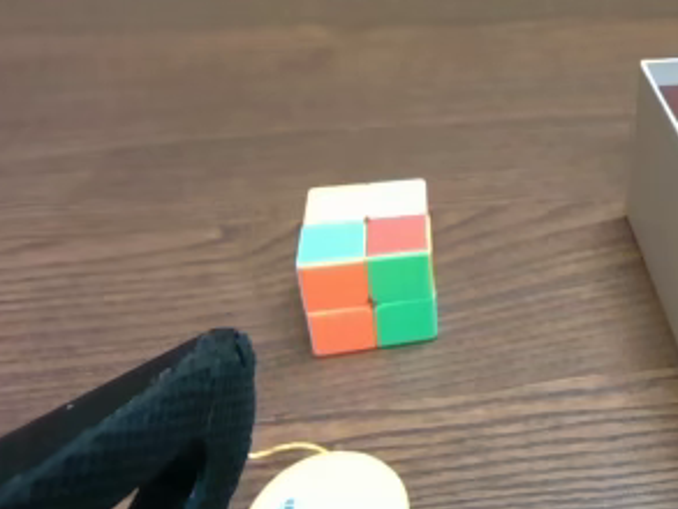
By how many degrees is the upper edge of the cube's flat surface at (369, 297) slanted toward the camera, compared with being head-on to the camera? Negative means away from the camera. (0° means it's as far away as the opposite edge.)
46

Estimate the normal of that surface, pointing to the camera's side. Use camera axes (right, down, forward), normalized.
(-0.04, 0.68, -0.73)

